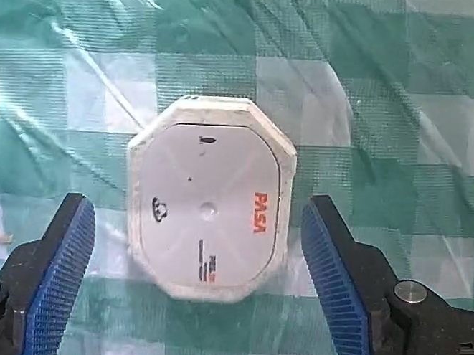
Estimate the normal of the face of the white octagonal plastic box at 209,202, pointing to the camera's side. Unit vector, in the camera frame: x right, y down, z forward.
(0.00, 0.27, -0.96)
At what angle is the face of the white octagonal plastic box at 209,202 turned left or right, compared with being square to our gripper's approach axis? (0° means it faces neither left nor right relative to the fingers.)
5° left
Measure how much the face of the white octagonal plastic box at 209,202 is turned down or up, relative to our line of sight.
19° down
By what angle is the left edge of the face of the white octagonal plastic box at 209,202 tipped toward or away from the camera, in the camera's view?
4° away
